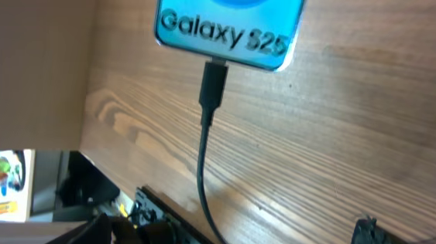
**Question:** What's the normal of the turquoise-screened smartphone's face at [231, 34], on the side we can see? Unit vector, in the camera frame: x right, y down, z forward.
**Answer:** x=-0.16, y=0.15, z=-0.98

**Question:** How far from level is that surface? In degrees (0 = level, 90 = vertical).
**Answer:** 35°.

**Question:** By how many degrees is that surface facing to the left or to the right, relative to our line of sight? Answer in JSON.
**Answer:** {"direction": "left", "degrees": 6}

